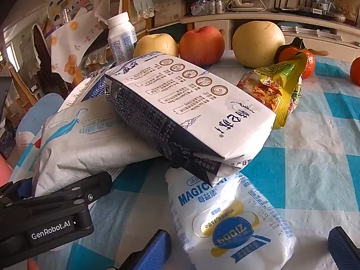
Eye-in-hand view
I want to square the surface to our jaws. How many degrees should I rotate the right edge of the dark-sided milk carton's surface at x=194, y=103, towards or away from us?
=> Turn it 14 degrees towards us.
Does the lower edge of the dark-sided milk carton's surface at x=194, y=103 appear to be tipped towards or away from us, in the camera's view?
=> Towards.
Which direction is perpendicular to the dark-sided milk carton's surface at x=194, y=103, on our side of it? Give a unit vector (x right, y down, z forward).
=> [-0.04, -0.69, -0.73]
